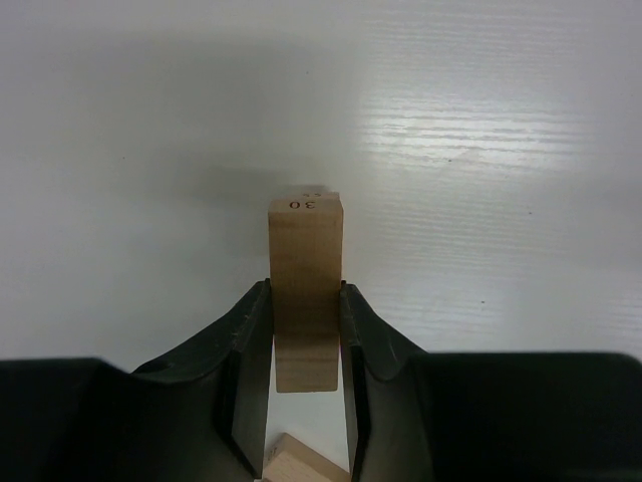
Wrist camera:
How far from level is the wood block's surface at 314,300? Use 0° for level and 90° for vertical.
4 degrees
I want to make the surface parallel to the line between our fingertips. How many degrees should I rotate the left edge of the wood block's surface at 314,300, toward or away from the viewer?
turn it away from the viewer by 1 degree
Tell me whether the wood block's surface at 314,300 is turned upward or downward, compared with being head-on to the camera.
down
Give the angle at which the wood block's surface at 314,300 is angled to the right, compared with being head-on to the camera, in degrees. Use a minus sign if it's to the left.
0
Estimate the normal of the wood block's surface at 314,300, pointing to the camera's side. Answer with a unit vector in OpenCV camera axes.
[0.01, 0.35, -0.94]
